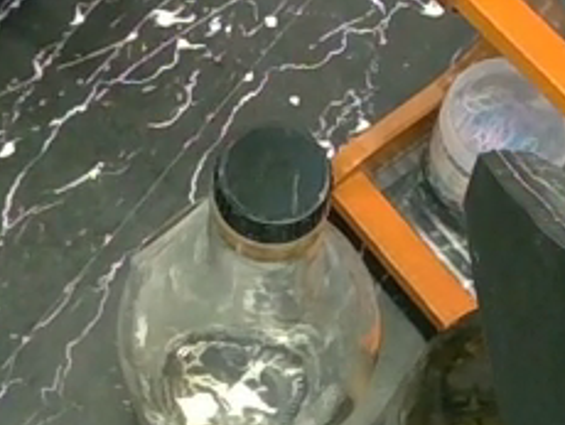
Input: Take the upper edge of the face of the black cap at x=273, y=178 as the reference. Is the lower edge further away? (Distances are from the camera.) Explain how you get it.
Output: Normal (right, down, forward): [0.07, -0.37, -0.93]
Result: No.
